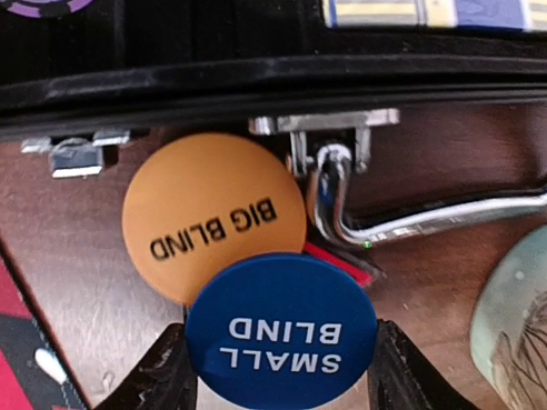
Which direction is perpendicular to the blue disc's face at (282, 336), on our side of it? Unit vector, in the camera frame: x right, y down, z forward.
x=0.03, y=0.18, z=-0.98

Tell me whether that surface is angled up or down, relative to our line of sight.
Down.

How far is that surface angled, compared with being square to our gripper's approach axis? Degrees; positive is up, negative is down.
23

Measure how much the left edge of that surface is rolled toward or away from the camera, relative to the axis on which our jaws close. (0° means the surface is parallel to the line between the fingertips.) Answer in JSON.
{"direction": "toward", "degrees": 3}

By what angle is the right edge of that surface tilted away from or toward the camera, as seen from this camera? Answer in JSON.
{"direction": "away", "degrees": 3}

